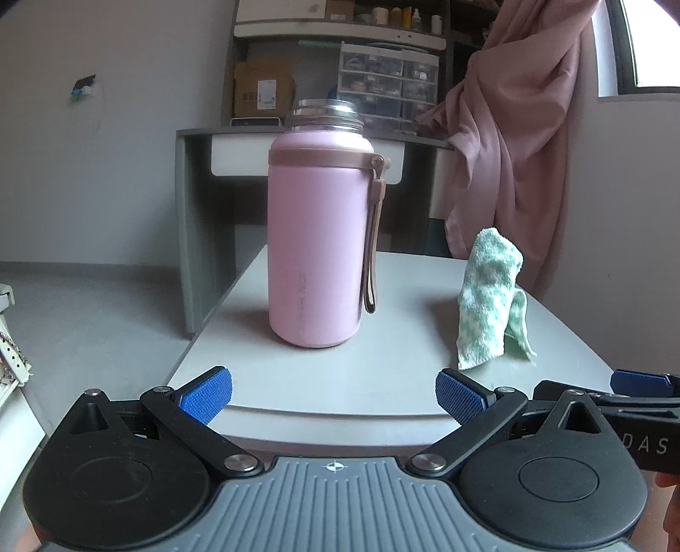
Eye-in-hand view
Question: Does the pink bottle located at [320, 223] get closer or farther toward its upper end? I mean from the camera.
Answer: closer

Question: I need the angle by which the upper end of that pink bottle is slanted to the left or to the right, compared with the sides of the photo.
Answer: 1 deg to the right

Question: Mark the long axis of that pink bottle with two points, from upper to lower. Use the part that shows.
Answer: [324, 99] and [319, 347]

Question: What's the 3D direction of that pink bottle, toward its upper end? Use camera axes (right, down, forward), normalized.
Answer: x=0.03, y=-0.94, z=-0.33

